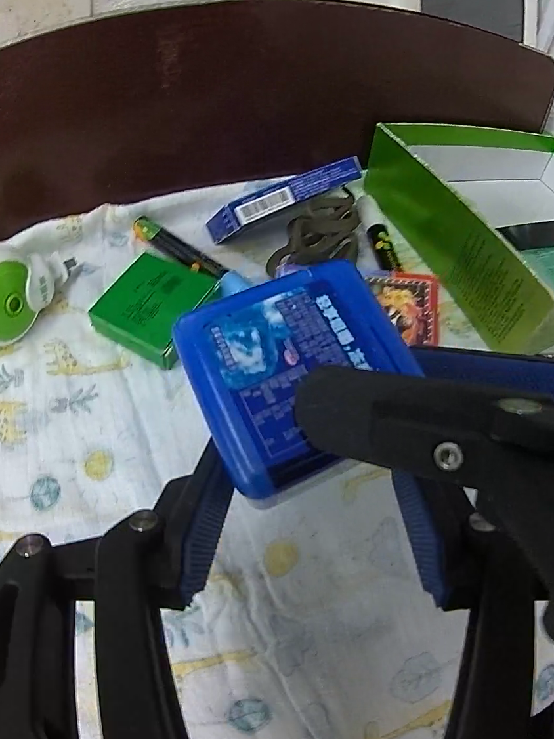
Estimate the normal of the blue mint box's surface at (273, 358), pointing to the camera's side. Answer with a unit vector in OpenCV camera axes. [0.01, -0.37, -0.93]
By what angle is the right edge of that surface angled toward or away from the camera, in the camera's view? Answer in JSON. {"direction": "none", "degrees": 0}
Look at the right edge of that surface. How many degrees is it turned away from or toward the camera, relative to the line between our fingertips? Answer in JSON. {"direction": "away", "degrees": 5}
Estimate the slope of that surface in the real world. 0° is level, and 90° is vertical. 11 degrees
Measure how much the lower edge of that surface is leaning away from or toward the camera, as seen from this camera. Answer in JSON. {"direction": "toward", "degrees": 23}
